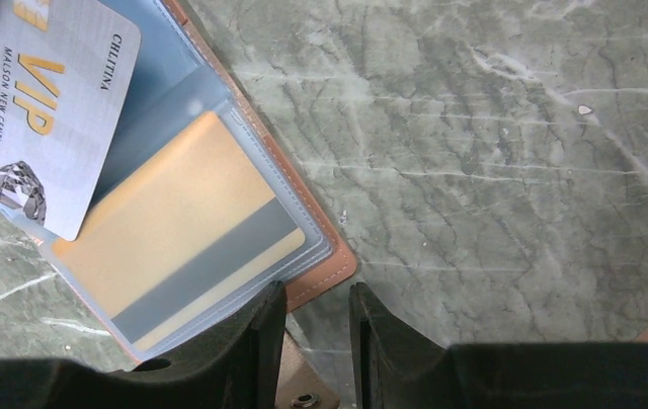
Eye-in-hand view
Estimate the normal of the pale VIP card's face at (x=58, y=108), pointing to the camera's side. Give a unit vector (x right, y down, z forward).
[-0.08, 0.52, -0.85]

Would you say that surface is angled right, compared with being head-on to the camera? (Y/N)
N

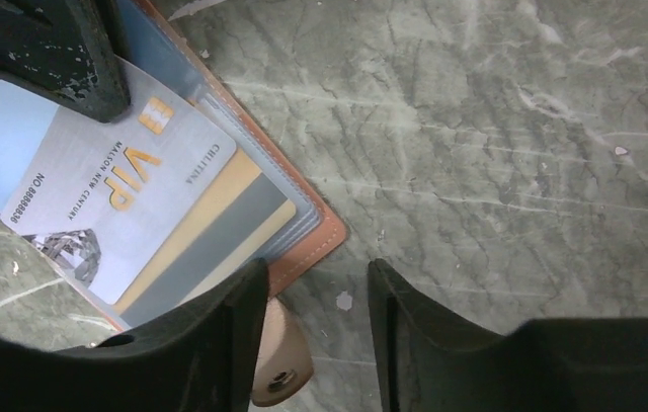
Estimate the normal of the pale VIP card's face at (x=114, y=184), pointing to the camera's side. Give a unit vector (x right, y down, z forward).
[-0.09, 0.29, -0.95]

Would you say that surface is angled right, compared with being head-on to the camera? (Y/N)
N

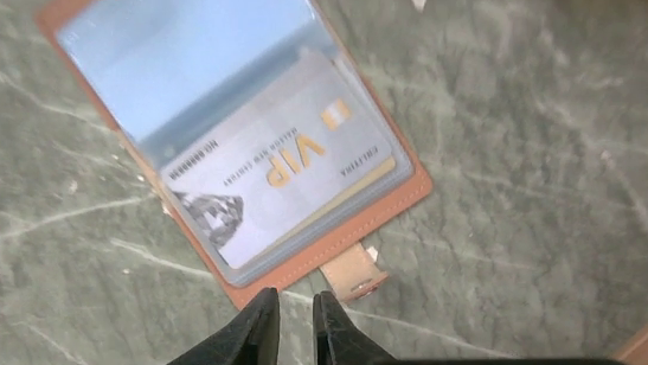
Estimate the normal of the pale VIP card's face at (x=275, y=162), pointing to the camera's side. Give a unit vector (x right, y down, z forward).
[-0.03, 0.00, -1.00]

